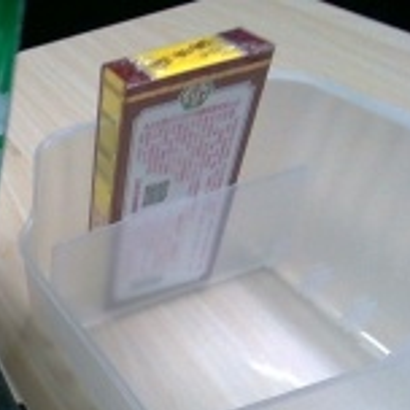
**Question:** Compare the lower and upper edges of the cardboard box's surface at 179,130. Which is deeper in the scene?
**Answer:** lower

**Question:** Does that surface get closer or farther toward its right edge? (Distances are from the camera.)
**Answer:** farther

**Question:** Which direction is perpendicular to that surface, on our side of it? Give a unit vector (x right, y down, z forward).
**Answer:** [0.56, 0.51, -0.65]

